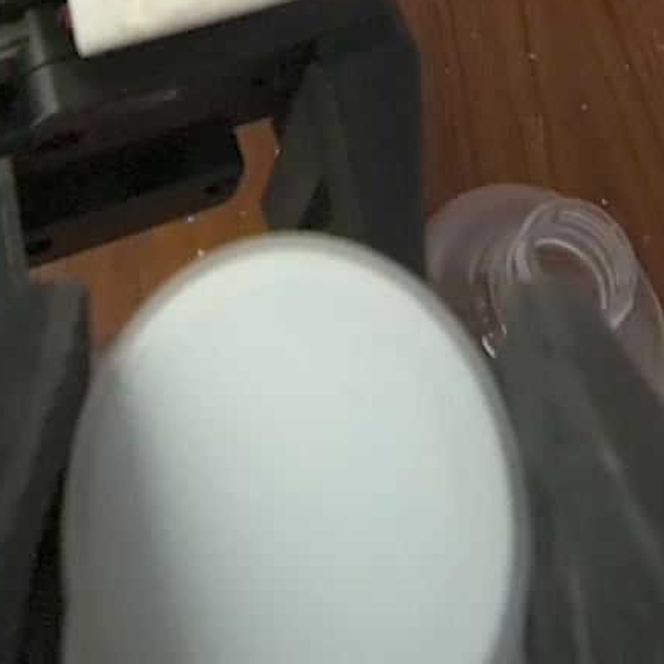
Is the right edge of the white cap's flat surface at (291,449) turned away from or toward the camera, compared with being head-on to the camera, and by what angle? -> 0 deg.
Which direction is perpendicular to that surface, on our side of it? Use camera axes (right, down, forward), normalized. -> (0.04, -0.15, -0.99)
